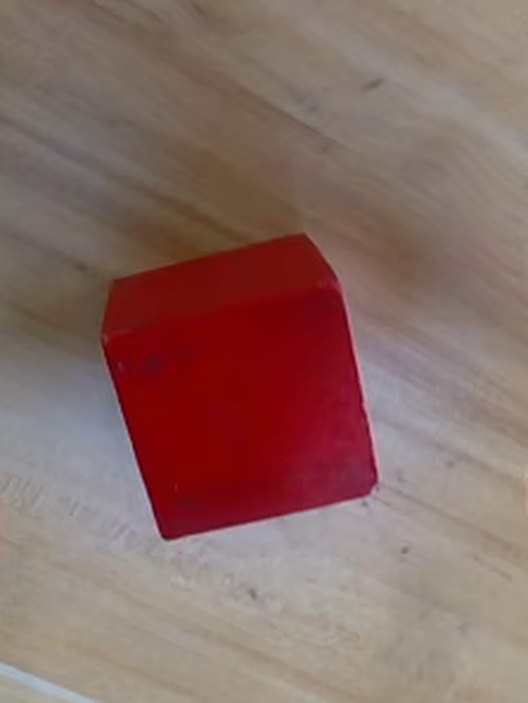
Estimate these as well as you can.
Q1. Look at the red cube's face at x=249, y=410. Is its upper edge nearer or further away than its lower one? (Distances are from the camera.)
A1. Nearer

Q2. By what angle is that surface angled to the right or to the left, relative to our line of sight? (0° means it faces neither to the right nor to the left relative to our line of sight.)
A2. Right by 4°

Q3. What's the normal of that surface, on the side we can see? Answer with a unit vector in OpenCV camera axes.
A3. x=0.07, y=0.28, z=-0.96

